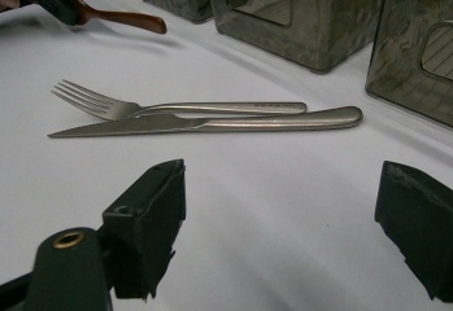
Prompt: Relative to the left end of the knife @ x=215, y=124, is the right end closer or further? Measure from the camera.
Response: Closer.

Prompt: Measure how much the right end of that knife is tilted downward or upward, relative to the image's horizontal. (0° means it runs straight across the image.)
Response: 2 degrees up.

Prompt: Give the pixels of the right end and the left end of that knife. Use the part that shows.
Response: x=361, y=121 and x=47, y=129

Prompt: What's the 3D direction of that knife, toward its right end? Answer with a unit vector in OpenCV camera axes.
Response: [0.97, -0.01, -0.22]

